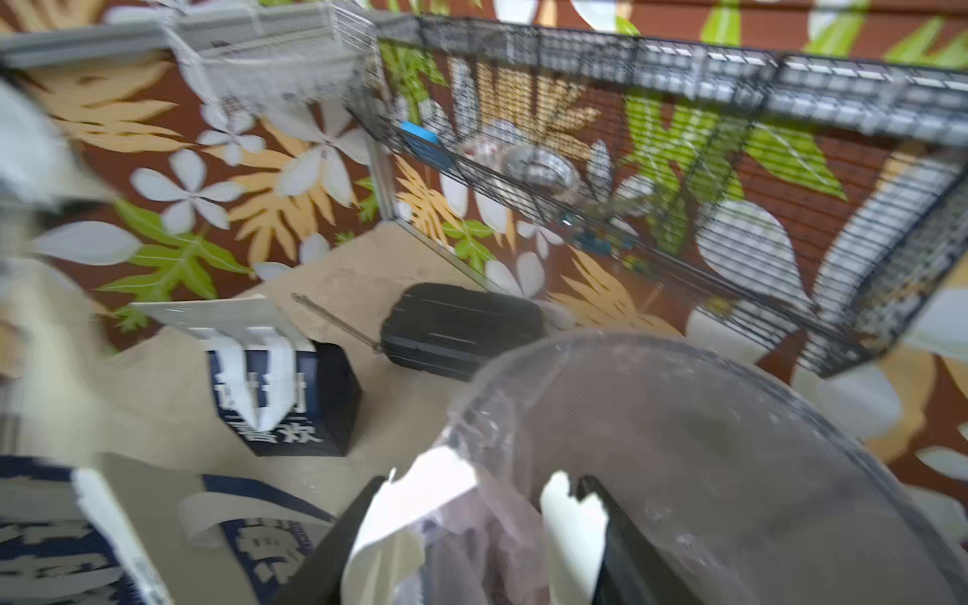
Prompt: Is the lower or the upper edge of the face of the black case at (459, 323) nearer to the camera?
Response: The lower edge

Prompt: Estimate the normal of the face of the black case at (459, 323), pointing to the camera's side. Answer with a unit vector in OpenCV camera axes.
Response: [-0.04, -0.70, -0.71]

